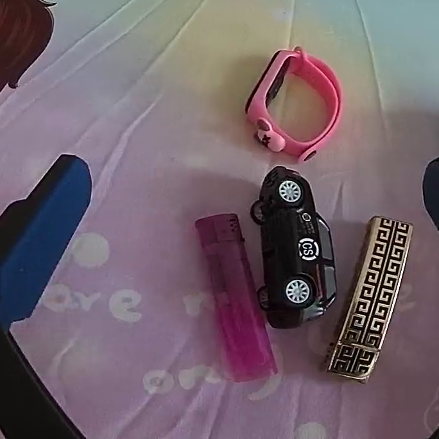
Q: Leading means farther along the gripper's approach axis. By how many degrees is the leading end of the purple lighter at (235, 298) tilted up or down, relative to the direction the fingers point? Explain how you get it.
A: Ends: upper (219, 214); lower (253, 379)
Axis, lower to upper (right, down, forward): x=-0.16, y=-0.96, z=0.25
Fingers: x=0.07, y=-0.65, z=0.76
Result: Up by 36 deg.
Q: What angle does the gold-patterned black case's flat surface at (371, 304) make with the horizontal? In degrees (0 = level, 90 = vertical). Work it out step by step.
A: Normal (right, down, forward): x=-0.05, y=-0.31, z=-0.95
Up: x=0.01, y=-0.30, z=-0.96
Result: 3 deg.
